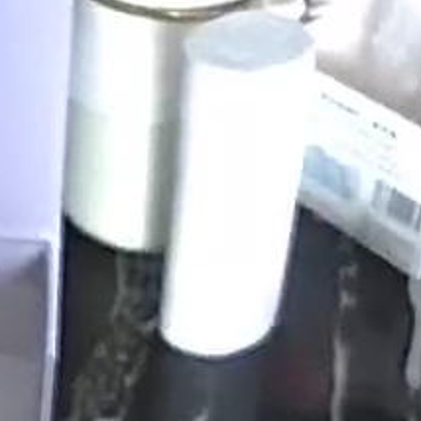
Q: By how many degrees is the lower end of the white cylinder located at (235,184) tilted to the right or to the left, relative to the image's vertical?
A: left by 8 degrees
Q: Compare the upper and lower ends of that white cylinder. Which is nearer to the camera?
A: upper
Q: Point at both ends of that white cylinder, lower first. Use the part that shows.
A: (209,357) and (256,11)
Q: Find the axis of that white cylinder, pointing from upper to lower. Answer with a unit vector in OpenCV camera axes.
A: (-0.10, 0.82, 0.56)
